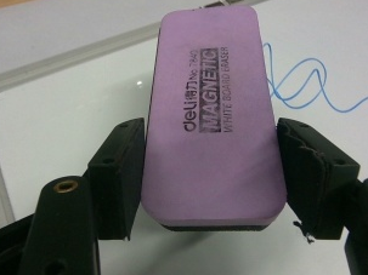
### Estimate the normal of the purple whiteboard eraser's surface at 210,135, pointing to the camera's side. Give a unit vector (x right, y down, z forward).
x=-0.07, y=-0.44, z=-0.89

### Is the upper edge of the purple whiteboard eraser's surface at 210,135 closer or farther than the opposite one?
farther

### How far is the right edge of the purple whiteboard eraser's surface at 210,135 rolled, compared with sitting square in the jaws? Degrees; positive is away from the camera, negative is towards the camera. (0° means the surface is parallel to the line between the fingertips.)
-4

